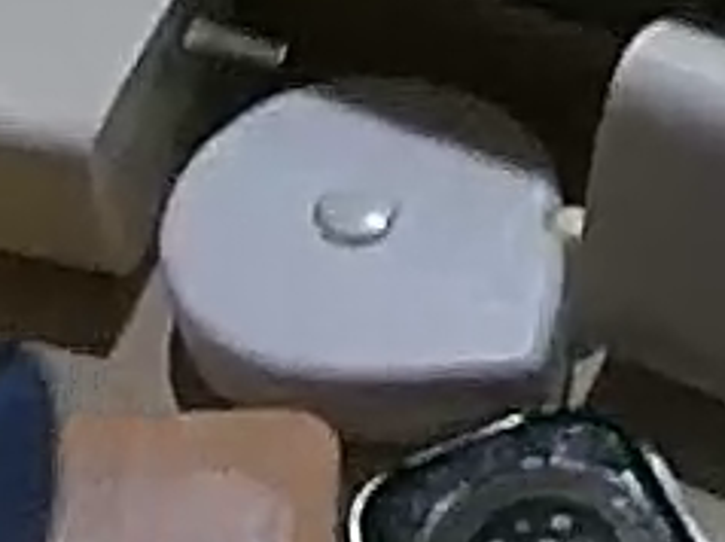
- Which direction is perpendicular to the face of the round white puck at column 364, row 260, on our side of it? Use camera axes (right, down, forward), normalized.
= x=-0.15, y=-0.63, z=-0.76
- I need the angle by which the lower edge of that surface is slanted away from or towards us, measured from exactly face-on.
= 40 degrees towards
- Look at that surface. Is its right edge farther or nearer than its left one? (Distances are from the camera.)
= nearer
